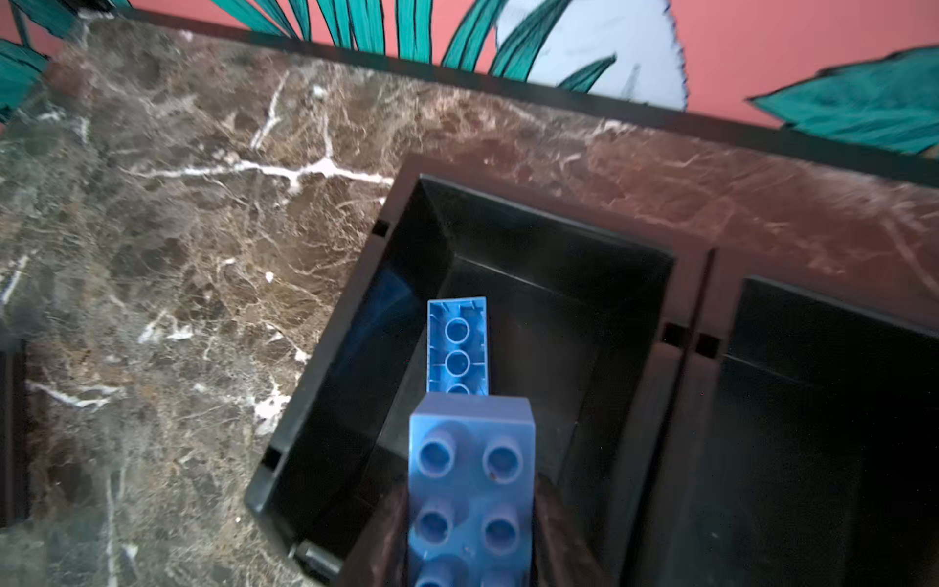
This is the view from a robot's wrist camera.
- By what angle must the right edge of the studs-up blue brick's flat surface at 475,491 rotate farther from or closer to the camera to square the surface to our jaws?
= turn it farther from the camera by 6 degrees
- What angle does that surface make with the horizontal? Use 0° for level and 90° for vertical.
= 10 degrees
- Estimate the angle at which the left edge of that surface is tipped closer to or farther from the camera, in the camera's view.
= farther by 5 degrees
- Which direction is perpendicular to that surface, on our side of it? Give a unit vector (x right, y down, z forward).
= x=-0.09, y=-0.13, z=-0.99
